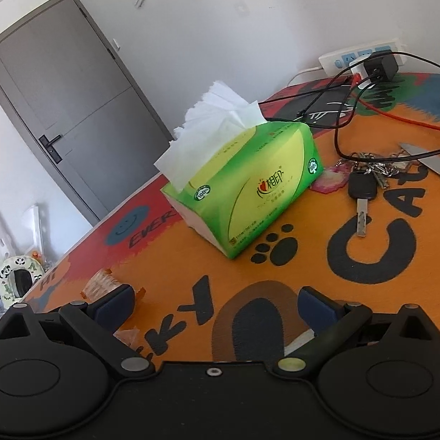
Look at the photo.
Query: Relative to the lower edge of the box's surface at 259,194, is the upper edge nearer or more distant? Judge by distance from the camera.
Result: Nearer
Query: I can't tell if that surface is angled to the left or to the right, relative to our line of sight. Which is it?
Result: Right
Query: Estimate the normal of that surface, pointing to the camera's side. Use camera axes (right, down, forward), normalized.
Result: [0.47, 0.28, -0.83]
